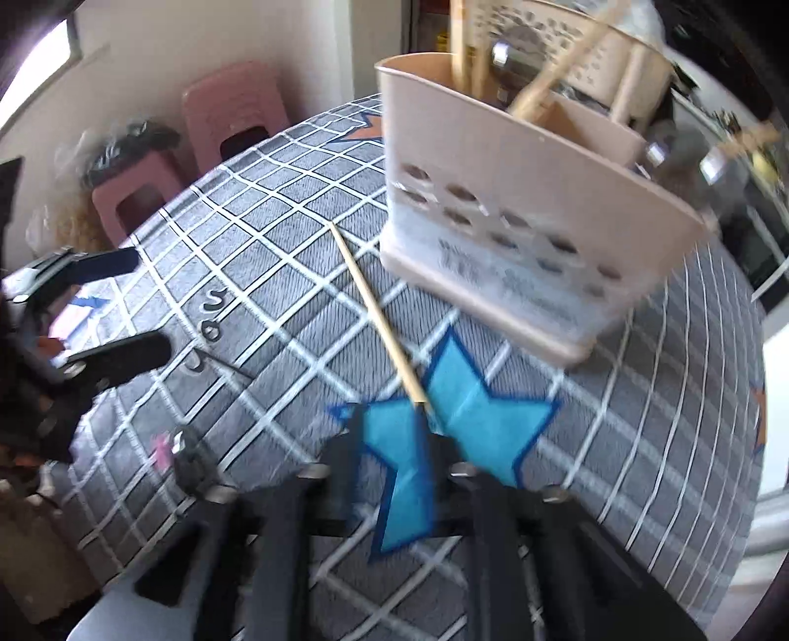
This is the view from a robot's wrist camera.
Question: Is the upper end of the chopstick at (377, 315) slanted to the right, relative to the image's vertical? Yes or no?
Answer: no

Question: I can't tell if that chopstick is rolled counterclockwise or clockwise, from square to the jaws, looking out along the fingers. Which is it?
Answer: counterclockwise

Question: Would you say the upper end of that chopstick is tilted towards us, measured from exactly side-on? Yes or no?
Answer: no

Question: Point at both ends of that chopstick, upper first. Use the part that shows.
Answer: (330, 221) and (424, 410)

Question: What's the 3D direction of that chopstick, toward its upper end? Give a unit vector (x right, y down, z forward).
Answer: x=-0.42, y=-0.80, z=0.43

